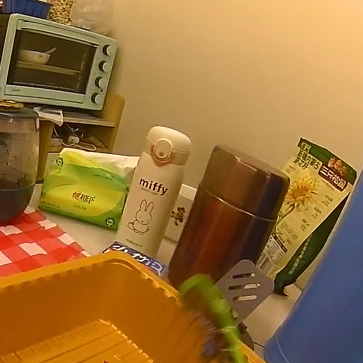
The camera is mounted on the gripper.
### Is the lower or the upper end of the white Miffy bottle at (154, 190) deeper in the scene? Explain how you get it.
Ends: upper (173, 129); lower (135, 251)
Axis, lower to upper (right, down, forward): [0.32, -0.92, -0.23]
Result: The lower end.

